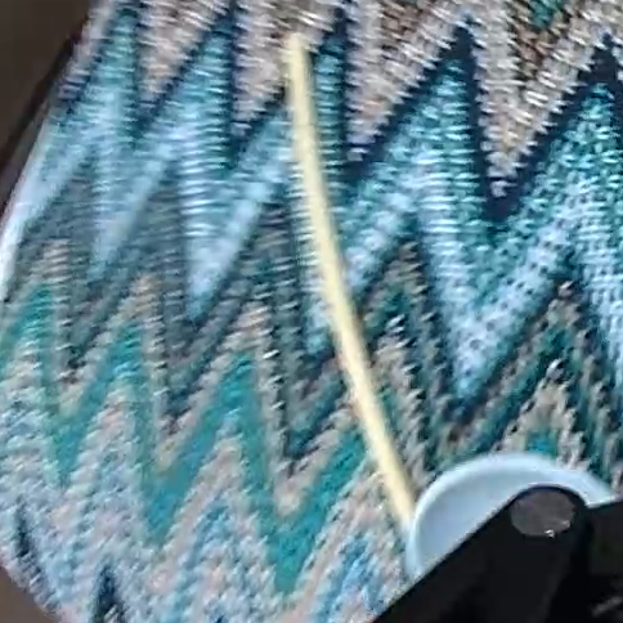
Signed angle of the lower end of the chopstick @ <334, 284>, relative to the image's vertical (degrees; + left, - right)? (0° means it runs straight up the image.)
-14
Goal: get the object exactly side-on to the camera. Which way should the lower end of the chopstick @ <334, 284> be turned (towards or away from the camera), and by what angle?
Turn it 20 degrees away from the camera.
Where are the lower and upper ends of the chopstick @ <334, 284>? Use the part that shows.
<414, 528> and <294, 31>
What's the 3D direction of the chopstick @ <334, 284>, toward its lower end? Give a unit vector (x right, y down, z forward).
(0.21, 0.93, -0.30)
